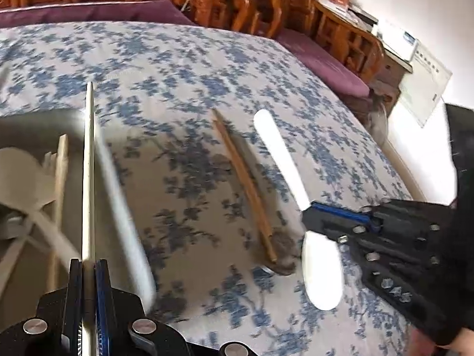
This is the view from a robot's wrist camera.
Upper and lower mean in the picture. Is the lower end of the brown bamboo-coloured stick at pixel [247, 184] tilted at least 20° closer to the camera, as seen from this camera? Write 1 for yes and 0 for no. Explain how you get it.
Ends: lower [276, 262]; upper [211, 109]
Axis, upper to lower (right, down, forward): (0.32, 0.73, -0.60)
Result: 1
